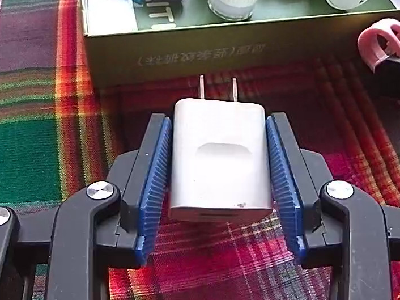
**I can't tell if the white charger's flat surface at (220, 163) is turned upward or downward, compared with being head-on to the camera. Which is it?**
upward

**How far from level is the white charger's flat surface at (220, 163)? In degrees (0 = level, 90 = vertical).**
4 degrees

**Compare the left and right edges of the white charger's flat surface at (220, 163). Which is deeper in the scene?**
the right edge

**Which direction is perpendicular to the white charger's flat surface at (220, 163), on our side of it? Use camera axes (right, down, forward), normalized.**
(0.10, -0.34, -0.94)

